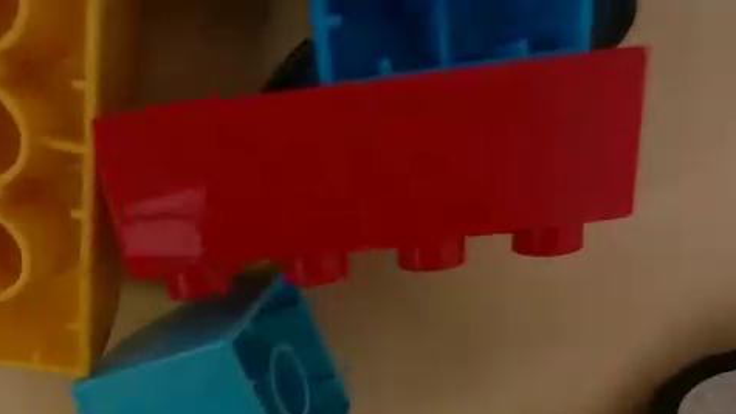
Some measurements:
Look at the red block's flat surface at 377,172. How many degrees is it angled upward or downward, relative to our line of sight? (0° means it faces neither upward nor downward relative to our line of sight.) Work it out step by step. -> Normal (right, down, forward): (0.09, 0.11, -0.99)
Result: down by 4°
